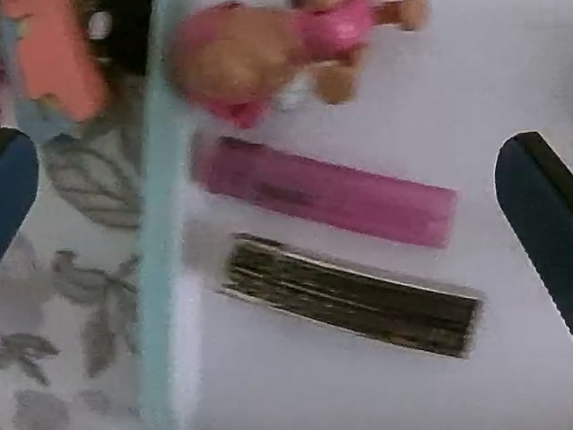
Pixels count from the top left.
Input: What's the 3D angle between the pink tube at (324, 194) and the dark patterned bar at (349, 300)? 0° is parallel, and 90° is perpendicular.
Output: 4 degrees
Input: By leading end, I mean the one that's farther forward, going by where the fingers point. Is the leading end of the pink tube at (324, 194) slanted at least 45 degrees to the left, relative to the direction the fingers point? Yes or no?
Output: yes
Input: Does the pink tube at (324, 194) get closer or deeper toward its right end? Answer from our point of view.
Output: closer
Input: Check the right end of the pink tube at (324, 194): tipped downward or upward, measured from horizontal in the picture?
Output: down
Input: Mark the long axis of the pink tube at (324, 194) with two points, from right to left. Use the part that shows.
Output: (453, 223) and (196, 156)
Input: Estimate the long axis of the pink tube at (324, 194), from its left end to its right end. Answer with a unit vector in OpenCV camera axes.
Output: (0.93, 0.28, -0.24)
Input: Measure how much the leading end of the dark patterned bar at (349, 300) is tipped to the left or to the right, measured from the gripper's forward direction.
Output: left by 67 degrees
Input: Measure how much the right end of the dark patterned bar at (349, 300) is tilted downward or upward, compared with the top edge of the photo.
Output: down by 16 degrees
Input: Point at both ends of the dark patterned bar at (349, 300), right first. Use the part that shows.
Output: (475, 331) and (225, 258)
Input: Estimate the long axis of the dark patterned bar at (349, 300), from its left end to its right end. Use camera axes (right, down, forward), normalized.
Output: (0.93, 0.32, -0.19)
